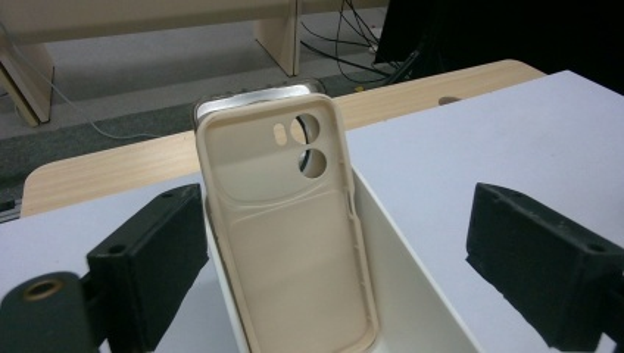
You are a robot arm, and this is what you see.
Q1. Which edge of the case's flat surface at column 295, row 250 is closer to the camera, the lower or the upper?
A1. upper

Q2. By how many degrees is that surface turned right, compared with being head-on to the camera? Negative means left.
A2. 17

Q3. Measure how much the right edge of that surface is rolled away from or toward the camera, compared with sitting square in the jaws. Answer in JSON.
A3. {"direction": "away", "degrees": 19}

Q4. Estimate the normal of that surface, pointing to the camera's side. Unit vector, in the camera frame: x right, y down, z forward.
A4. x=0.32, y=0.11, z=-0.94

